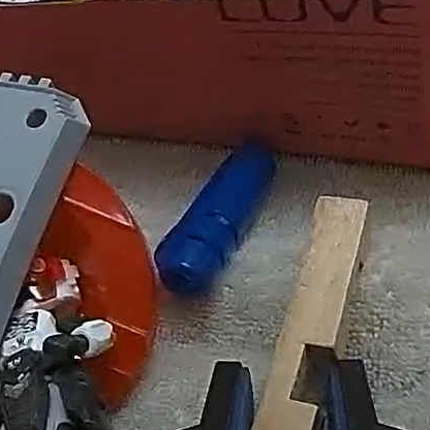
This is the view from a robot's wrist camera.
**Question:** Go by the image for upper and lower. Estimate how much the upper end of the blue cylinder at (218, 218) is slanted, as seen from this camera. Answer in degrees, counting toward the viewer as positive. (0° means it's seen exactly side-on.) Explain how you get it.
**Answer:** Ends: upper (265, 146); lower (171, 291)
Axis, lower to upper (right, down, forward): [0.43, -0.65, 0.63]
Result: -40

